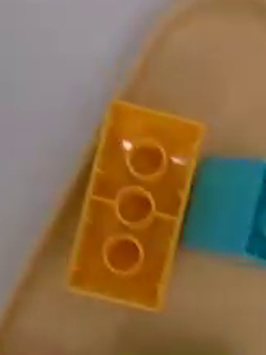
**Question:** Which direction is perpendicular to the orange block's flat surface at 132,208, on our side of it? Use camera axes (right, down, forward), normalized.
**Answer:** x=-0.09, y=-0.23, z=-0.97

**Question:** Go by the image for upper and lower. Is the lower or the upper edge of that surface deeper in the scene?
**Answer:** The upper edge.

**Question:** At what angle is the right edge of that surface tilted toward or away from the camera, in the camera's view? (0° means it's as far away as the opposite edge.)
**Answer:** 6° toward the camera.

